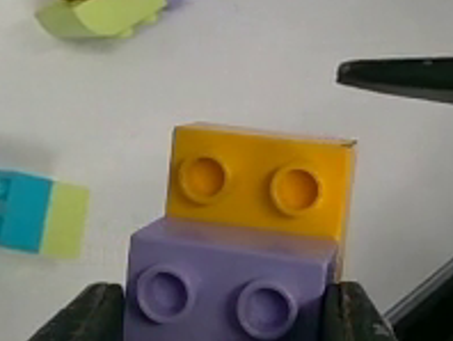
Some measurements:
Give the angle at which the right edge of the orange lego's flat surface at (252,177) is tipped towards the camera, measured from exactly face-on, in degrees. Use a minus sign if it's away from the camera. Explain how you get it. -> Normal (right, down, forward): (-0.19, -0.05, -0.98)
Result: 9
